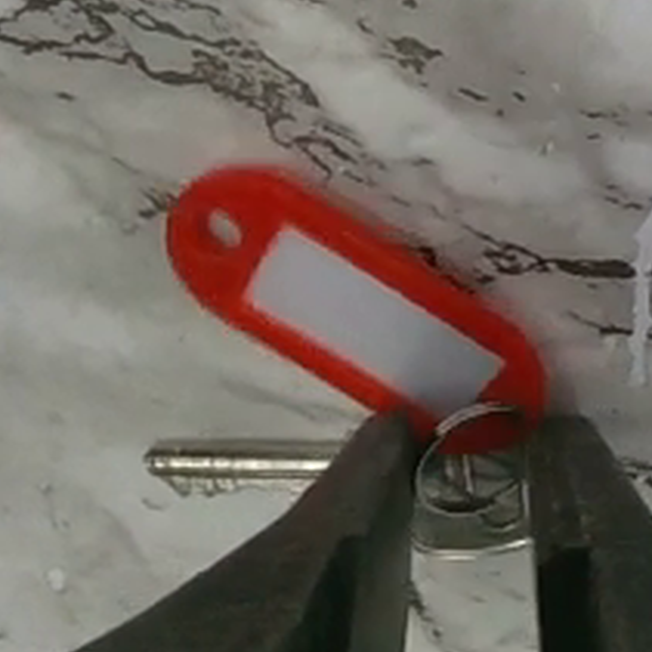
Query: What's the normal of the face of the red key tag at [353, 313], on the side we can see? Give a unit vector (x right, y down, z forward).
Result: (-0.28, 0.50, -0.82)
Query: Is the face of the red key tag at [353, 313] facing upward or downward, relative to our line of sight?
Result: Down
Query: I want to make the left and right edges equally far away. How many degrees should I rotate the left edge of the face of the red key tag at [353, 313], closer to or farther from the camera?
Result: Turn it 17 degrees closer to the camera
